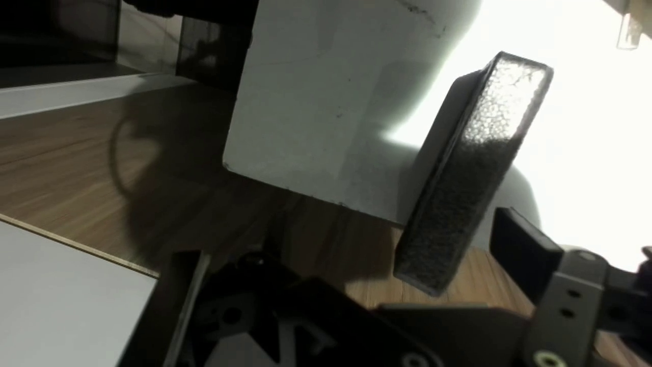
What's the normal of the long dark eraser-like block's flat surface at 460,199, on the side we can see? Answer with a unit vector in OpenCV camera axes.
[-0.23, 0.01, -0.97]

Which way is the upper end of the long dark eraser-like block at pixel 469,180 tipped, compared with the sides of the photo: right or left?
Right

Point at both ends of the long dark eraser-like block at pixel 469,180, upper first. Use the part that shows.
531,61 and 414,286

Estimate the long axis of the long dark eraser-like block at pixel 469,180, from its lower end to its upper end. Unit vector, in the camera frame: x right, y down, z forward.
[0.43, -0.90, -0.10]

